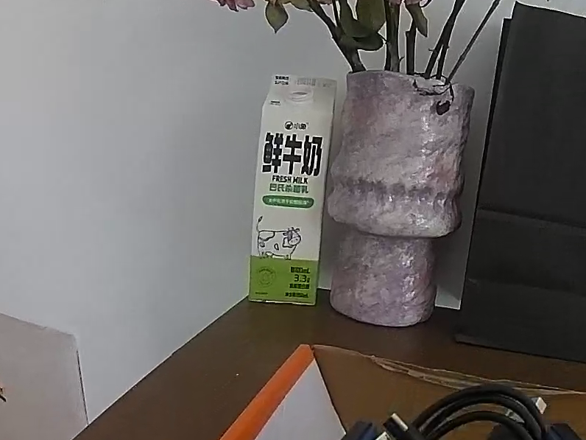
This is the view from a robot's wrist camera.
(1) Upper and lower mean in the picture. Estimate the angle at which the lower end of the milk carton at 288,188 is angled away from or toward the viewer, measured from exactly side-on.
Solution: 7 deg away.
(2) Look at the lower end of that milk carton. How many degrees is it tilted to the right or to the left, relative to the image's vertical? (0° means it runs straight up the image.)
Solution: 6 deg left.
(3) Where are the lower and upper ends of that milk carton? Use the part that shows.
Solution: 279,302 and 303,76
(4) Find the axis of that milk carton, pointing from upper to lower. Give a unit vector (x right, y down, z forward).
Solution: (-0.09, 0.98, 0.17)
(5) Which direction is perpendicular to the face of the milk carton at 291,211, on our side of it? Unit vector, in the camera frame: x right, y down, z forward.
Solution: (-0.10, 0.16, -0.98)
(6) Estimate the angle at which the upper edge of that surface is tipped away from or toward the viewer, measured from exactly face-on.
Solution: 9 deg toward.
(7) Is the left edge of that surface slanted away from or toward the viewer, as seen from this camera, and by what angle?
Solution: 6 deg away.
